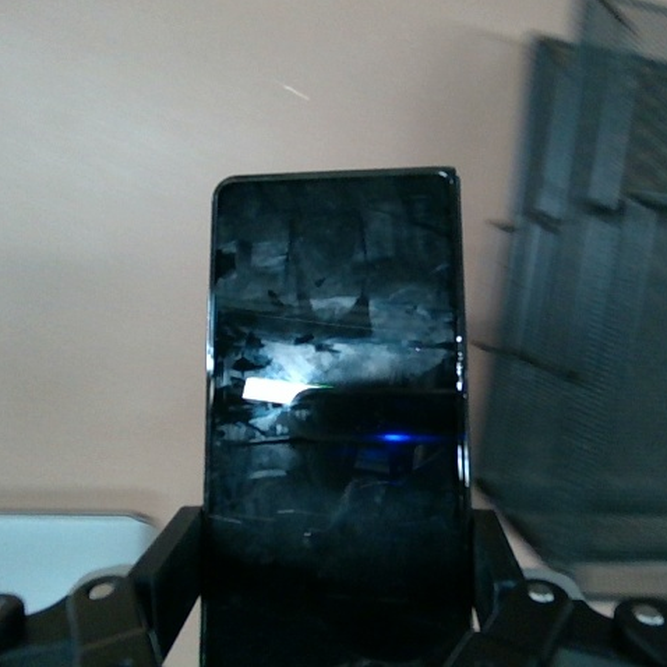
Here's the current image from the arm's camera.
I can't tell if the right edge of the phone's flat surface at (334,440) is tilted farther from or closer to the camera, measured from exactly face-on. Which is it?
Closer.

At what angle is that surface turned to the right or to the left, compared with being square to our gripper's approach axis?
4 degrees left.

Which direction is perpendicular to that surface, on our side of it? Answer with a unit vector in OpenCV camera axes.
x=-0.14, y=-0.12, z=-0.98

